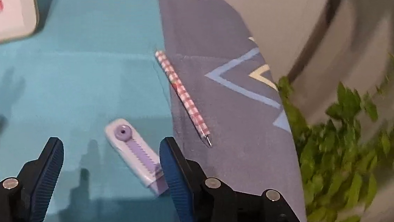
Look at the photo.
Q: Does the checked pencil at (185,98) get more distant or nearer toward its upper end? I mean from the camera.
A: More distant
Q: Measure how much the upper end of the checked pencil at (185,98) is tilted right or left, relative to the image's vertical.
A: 29 degrees left
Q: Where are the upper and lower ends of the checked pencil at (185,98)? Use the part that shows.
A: (157,51) and (211,147)
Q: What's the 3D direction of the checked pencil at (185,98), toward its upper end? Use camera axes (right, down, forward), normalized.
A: (-0.47, -0.81, 0.35)
